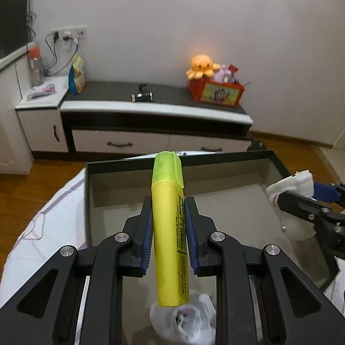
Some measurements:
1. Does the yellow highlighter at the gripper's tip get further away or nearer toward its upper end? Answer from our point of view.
further away
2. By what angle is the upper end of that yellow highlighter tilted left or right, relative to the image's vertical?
3 degrees left
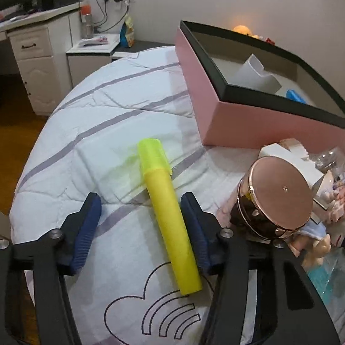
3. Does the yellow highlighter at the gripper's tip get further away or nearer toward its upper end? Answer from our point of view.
further away
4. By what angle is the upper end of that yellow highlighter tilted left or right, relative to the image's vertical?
16 degrees left
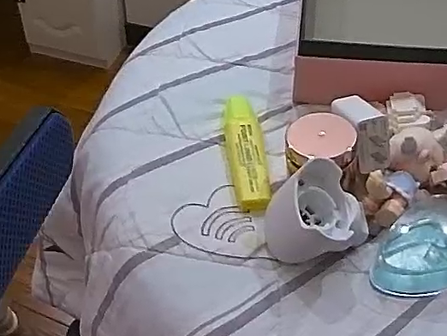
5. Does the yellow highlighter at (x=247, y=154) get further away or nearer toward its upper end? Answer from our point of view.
further away
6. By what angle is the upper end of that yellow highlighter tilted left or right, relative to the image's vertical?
11 degrees left
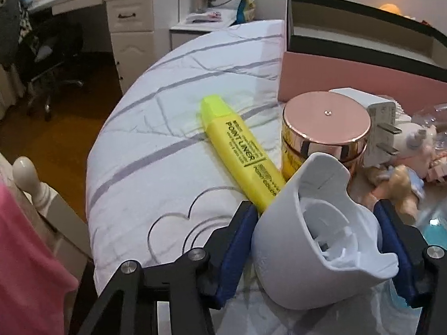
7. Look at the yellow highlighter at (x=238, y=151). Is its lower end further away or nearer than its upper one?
nearer
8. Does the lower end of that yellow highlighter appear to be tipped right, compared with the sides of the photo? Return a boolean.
true
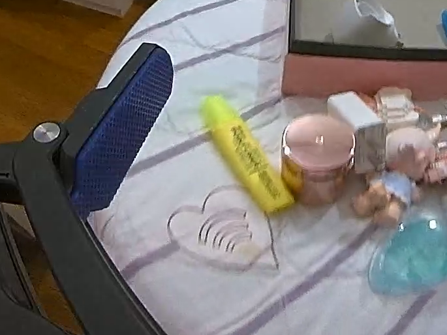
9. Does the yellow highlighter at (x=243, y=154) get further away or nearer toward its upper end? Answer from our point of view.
further away
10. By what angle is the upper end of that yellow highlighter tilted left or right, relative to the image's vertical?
33 degrees left
